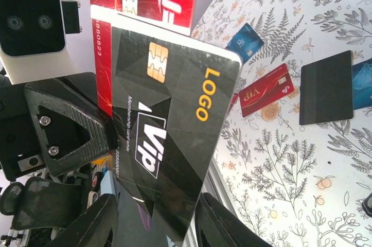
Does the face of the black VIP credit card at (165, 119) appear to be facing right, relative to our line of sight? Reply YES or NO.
NO
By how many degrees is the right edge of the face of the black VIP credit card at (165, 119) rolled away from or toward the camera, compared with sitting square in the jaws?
46 degrees toward
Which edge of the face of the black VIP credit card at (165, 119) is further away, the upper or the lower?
Lower
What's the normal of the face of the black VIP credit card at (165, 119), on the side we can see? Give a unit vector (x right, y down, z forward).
(-0.65, 0.30, -0.70)
